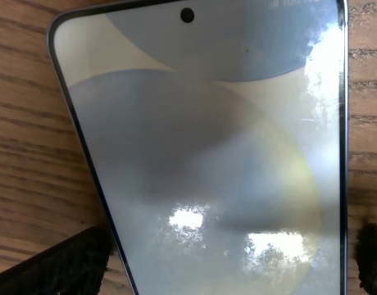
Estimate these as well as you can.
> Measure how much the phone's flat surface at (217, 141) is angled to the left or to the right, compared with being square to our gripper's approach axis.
3° to the left.
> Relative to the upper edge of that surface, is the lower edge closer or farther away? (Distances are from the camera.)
Farther away.
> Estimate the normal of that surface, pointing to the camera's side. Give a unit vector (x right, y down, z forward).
x=-0.22, y=0.33, z=-0.92
